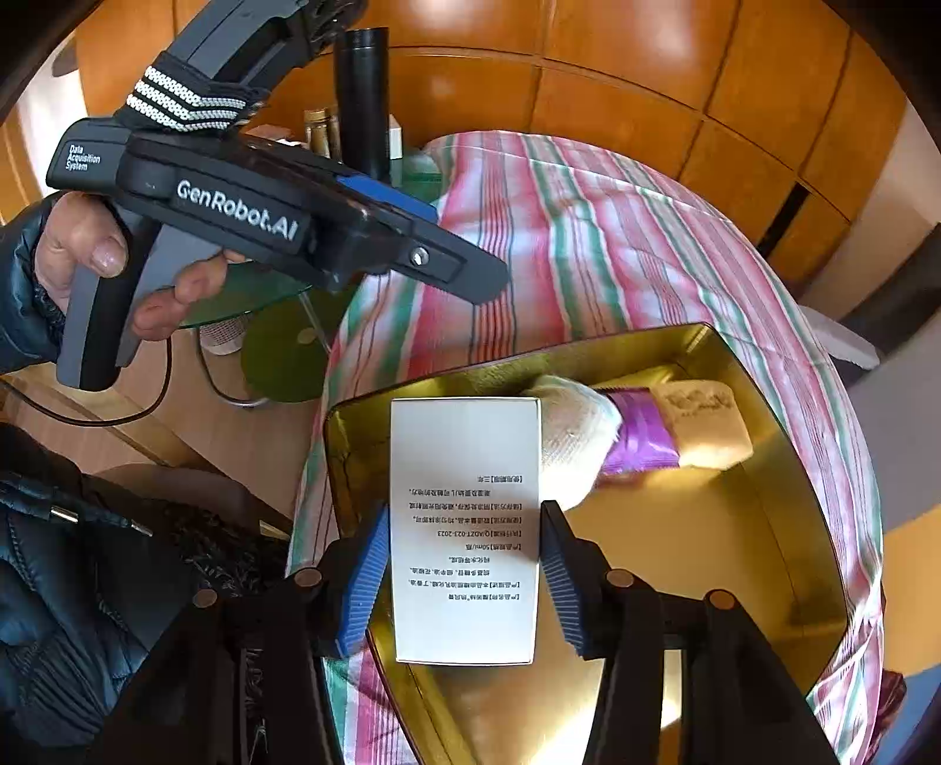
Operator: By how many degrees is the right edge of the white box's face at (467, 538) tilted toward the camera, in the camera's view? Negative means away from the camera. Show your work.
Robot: Normal (right, down, forward): x=0.05, y=-0.33, z=-0.94
Result: -3
